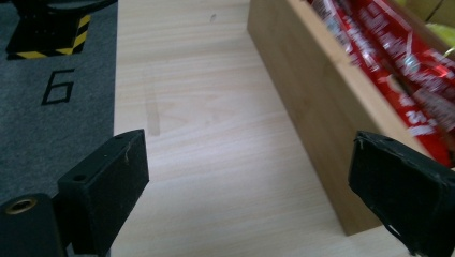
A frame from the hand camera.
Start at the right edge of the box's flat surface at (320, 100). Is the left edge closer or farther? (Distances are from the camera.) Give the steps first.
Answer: Normal (right, down, forward): [-0.97, 0.17, -0.18]
Result: farther
